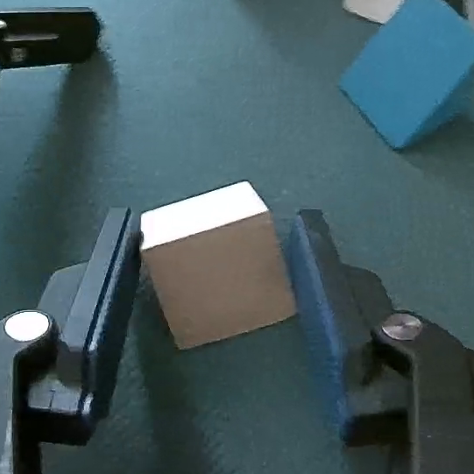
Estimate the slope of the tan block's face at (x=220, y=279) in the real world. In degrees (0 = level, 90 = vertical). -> 45°
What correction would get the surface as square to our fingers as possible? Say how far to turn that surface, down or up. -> Turn it 12° down
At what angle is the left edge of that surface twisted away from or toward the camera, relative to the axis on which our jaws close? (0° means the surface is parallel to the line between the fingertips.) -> 6° toward
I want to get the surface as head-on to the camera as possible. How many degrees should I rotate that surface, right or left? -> Turn it 8° left
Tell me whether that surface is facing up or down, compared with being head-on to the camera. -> Down
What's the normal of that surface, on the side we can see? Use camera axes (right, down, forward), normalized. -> (0.15, 0.32, -0.93)
